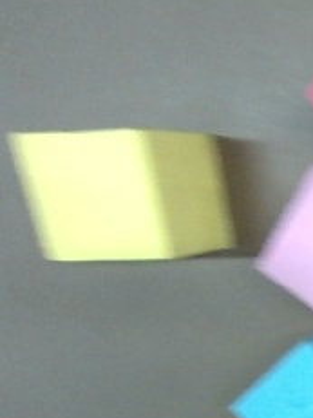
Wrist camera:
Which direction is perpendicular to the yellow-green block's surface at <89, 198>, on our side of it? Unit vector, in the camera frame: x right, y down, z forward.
[-0.56, 0.10, -0.82]
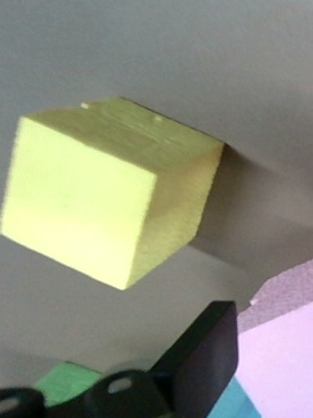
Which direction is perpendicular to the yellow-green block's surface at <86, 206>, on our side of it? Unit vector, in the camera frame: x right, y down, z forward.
[-0.54, 0.33, -0.77]
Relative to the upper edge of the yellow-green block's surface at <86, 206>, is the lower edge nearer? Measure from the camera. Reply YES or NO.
NO
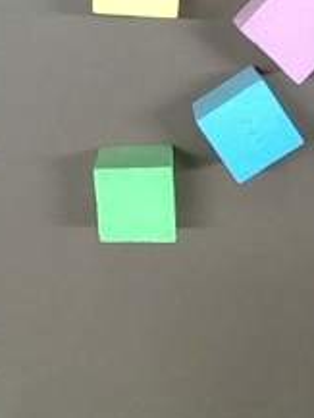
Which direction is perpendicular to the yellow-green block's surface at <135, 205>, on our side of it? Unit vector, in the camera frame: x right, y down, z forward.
[-0.02, 0.36, -0.93]
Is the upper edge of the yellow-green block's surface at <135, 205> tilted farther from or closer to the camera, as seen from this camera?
closer
